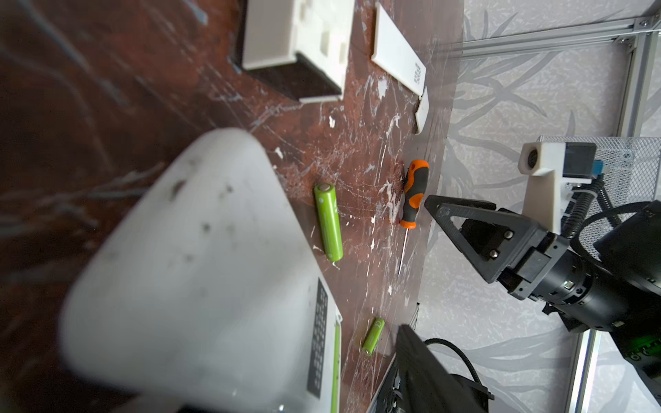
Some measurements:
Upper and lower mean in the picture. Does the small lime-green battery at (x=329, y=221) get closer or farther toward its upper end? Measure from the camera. closer
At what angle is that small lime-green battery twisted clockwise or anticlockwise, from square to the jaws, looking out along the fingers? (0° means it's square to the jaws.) anticlockwise by 8°
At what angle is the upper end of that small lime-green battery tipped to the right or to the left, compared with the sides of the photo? to the left by 9°
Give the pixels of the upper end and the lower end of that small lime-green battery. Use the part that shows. (x=323, y=182) and (x=335, y=261)
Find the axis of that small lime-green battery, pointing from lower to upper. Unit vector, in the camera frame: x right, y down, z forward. [-0.13, -0.85, -0.51]
